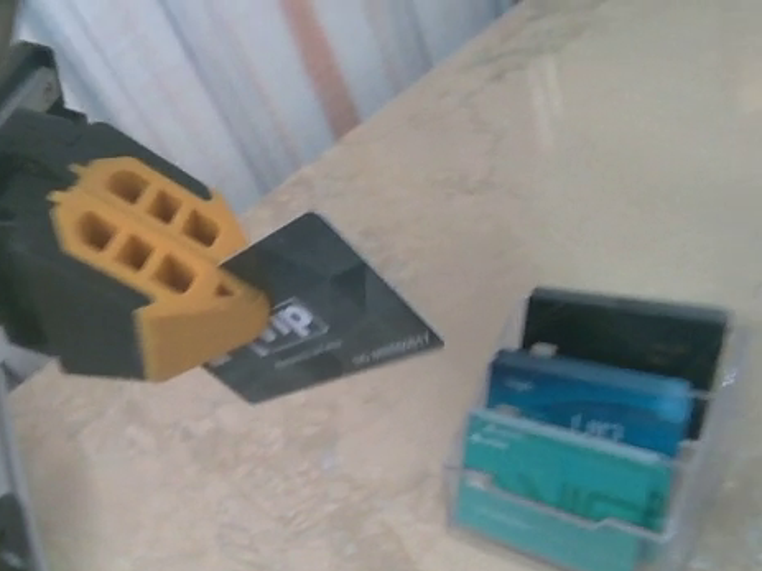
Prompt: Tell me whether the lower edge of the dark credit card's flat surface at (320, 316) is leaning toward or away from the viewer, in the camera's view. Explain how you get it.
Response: Normal (right, down, forward): (-0.19, 0.70, -0.69)
Result: Away

